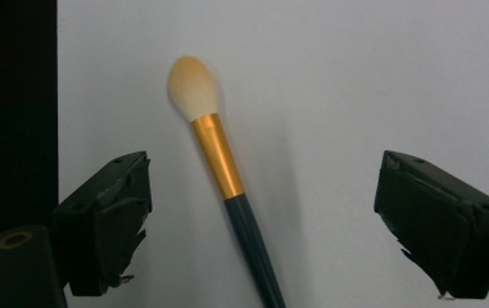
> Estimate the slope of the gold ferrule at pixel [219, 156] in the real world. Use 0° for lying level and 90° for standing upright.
2 degrees
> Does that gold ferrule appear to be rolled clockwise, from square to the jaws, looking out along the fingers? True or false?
false
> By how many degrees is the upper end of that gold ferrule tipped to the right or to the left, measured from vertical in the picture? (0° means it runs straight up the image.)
21 degrees left
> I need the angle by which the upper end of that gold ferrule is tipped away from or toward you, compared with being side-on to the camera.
9 degrees away
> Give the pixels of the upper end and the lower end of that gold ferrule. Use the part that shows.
[203, 116] and [234, 196]
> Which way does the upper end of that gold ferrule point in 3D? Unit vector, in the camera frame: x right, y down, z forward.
x=-0.37, y=-0.92, z=0.13
